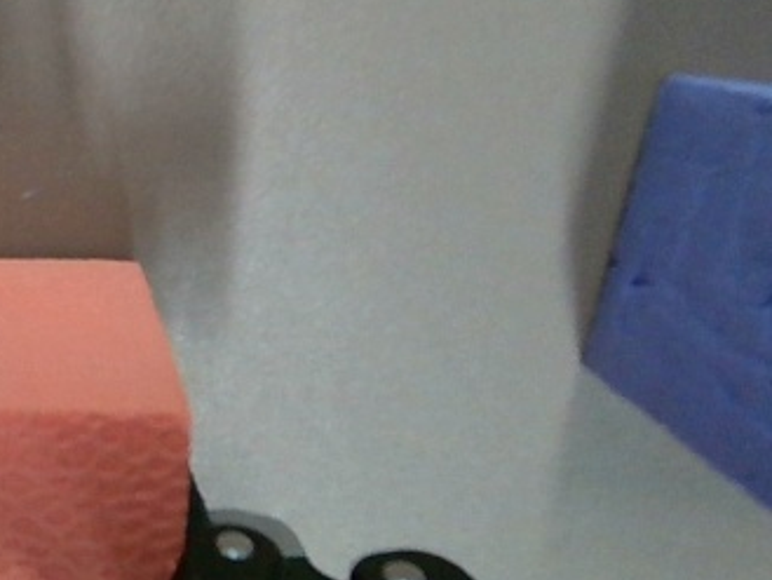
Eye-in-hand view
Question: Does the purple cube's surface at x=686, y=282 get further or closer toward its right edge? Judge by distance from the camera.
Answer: Closer.

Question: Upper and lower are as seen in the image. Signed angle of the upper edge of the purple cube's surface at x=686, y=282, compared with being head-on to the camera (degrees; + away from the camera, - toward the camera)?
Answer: 3

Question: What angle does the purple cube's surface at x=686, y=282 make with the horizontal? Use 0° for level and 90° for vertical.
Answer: 90 degrees.

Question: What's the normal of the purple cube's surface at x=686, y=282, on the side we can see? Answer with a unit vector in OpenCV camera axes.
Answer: x=-0.91, y=-0.05, z=-0.41

